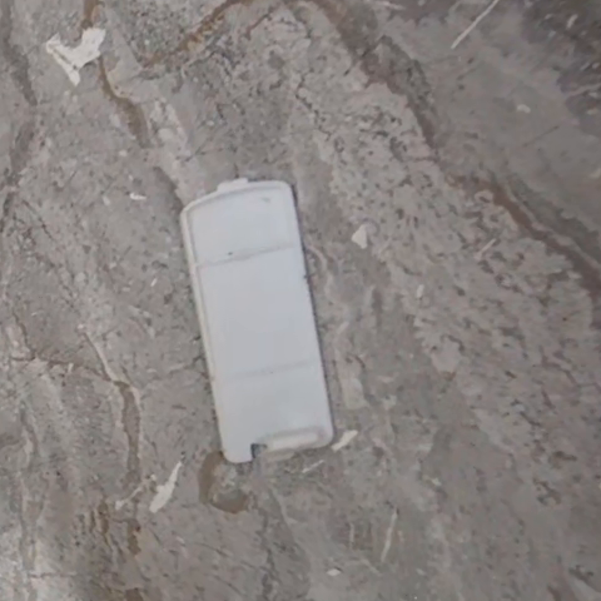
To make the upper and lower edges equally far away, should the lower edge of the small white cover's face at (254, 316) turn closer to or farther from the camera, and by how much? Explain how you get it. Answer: Normal (right, down, forward): x=0.32, y=-0.14, z=-0.94
Result: turn it farther from the camera by 8 degrees
